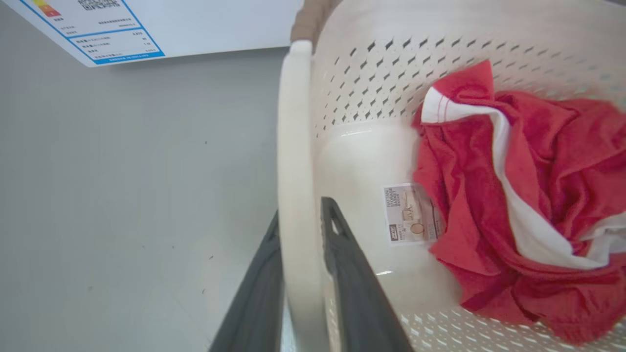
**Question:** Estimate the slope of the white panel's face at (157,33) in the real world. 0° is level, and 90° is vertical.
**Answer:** 89 degrees

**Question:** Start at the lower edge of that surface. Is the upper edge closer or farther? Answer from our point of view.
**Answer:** closer

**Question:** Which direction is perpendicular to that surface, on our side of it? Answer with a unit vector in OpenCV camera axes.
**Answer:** (0.13, 0.97, -0.19)

